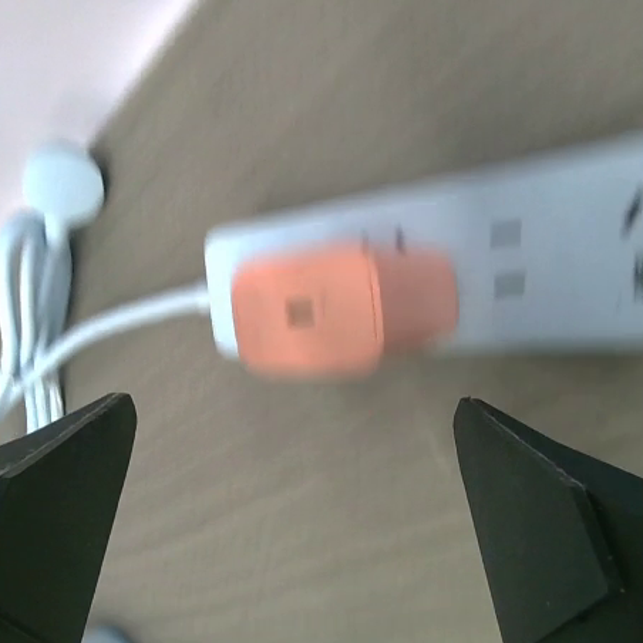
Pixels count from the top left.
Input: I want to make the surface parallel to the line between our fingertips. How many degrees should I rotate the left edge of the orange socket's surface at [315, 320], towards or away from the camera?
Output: Turn it 35 degrees towards the camera
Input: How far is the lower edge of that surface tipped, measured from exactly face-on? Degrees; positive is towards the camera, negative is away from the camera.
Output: -6
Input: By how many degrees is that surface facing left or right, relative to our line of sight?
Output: 34 degrees left
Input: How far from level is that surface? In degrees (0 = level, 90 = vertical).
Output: 1 degree
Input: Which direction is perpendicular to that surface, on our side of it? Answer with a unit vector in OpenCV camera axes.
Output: x=-0.55, y=0.09, z=-0.83
